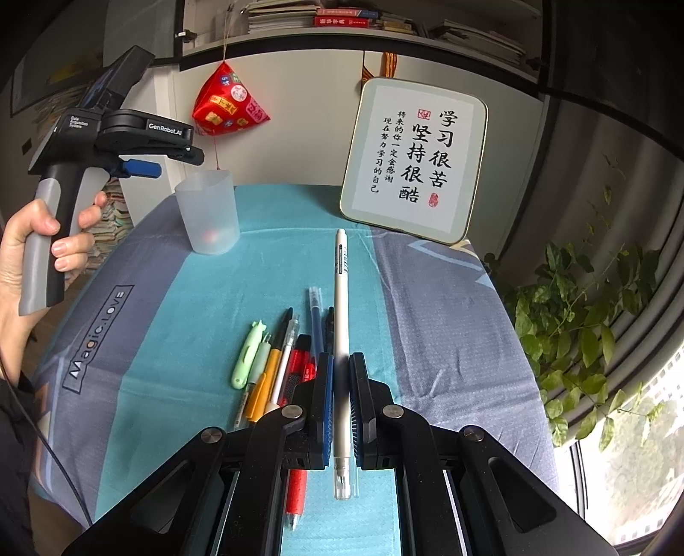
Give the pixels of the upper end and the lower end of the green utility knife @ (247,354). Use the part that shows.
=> (261,320) and (234,389)
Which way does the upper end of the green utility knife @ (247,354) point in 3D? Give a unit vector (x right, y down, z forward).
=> x=0.12, y=-0.64, z=0.76
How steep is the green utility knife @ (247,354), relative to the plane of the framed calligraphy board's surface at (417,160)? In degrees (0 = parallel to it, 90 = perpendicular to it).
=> 63 degrees
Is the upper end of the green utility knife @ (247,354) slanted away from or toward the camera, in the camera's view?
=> away
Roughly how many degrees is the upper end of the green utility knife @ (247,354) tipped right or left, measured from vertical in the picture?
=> right by 21 degrees
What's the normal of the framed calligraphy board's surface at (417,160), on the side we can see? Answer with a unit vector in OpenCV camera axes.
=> x=-0.28, y=0.23, z=-0.93
